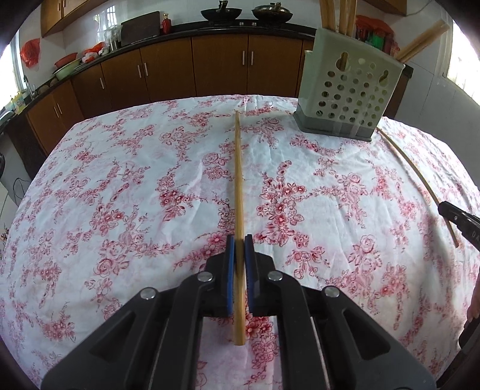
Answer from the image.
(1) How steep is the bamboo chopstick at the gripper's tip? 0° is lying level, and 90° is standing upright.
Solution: 2°
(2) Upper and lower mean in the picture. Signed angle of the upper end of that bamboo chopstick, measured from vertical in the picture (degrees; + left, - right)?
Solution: 1
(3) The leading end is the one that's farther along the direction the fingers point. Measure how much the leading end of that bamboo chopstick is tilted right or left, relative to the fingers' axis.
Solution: 0°
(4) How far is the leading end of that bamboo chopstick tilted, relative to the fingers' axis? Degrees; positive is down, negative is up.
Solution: -35
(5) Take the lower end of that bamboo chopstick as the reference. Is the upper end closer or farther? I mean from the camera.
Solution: farther
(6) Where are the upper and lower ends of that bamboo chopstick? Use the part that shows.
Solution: (x=237, y=111) and (x=240, y=345)
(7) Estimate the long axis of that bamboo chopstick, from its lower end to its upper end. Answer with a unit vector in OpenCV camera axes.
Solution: [-0.01, -0.77, 0.64]
